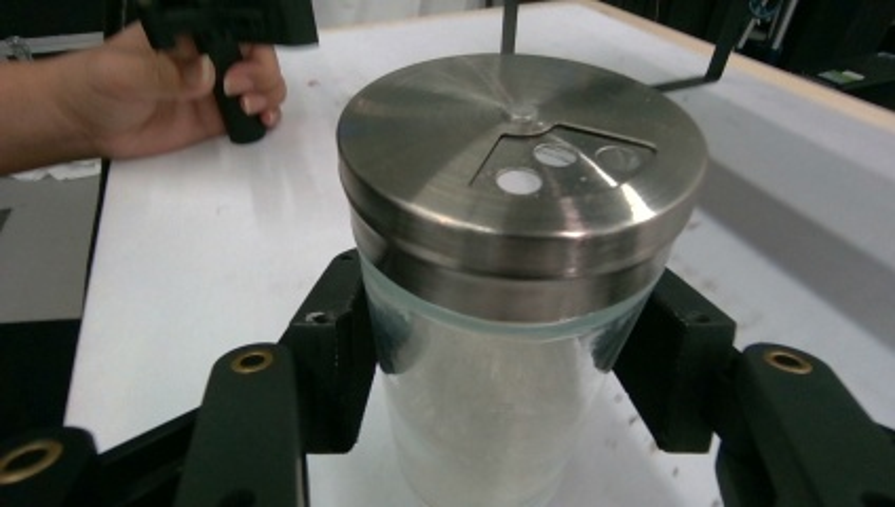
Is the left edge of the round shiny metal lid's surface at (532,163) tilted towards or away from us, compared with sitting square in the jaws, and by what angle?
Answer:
away from us by 1 deg
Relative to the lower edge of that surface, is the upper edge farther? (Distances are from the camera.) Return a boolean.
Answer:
true
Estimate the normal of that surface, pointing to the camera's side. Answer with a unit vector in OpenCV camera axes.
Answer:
x=-0.01, y=-0.68, z=-0.74
